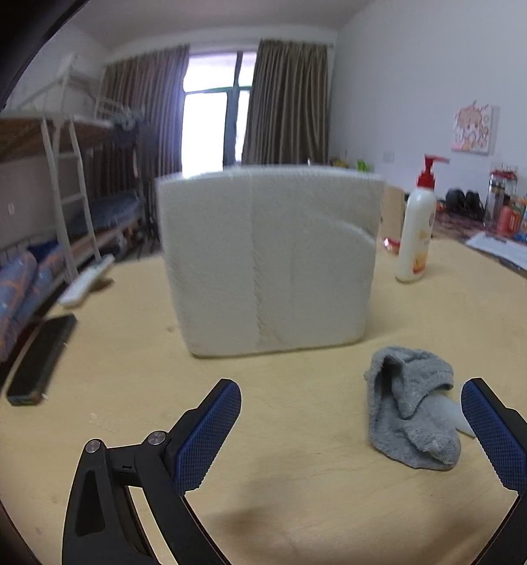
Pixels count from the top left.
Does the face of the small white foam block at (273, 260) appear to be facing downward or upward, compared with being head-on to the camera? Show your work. Normal (right, down, forward): [0.04, 0.44, -0.90]
Result: Down.
